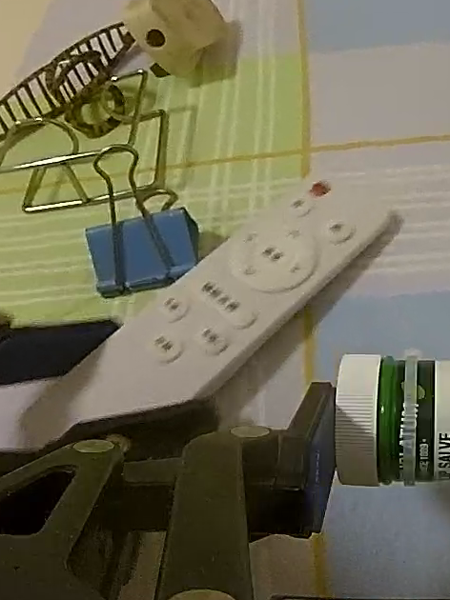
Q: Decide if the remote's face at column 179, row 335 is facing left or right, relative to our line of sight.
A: left
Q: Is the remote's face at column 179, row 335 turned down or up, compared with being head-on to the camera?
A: up
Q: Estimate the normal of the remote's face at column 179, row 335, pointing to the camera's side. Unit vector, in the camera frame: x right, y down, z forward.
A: (-0.19, -0.59, -0.79)
